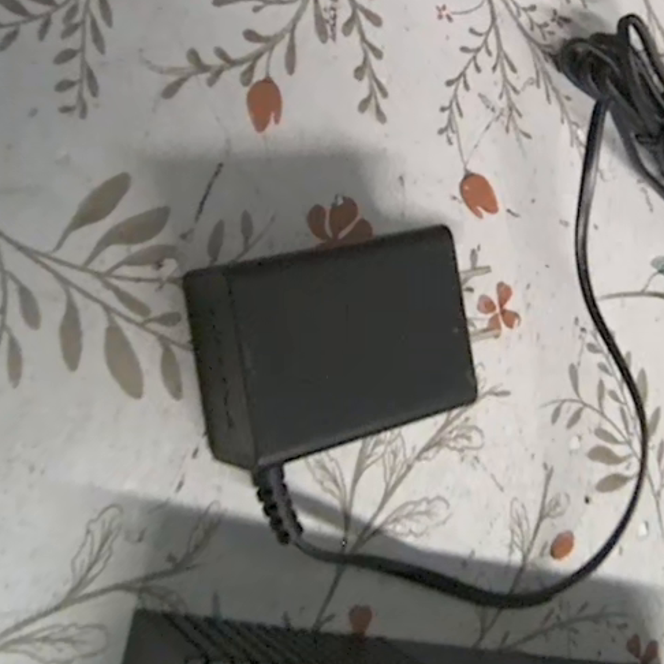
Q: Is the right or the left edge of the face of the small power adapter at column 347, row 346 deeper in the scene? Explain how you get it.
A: Normal (right, down, forward): [0.44, -0.01, -0.90]
Result: right
